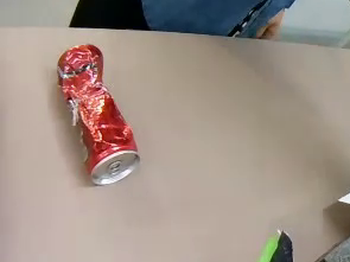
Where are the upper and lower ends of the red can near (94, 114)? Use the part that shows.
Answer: (71, 47) and (121, 179)
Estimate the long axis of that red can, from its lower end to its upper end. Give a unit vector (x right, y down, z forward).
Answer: [-0.43, -0.82, 0.37]
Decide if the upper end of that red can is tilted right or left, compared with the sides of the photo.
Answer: Left
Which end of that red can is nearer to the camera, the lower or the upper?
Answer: Lower
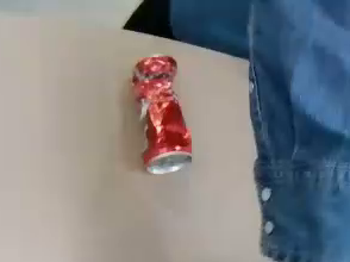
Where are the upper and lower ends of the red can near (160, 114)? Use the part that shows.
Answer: (150, 57) and (173, 171)
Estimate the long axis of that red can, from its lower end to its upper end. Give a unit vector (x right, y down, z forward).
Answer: [-0.22, -0.90, 0.37]
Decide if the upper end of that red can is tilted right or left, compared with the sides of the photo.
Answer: Left
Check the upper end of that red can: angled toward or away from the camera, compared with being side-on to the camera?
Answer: Away
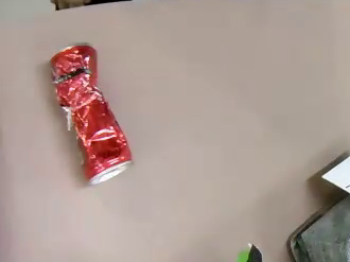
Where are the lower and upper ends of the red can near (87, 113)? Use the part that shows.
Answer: (113, 177) and (66, 48)
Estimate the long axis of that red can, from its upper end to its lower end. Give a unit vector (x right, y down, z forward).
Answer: [0.42, 0.89, -0.18]
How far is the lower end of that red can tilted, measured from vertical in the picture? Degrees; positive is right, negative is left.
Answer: 20
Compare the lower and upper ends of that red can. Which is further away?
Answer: Upper
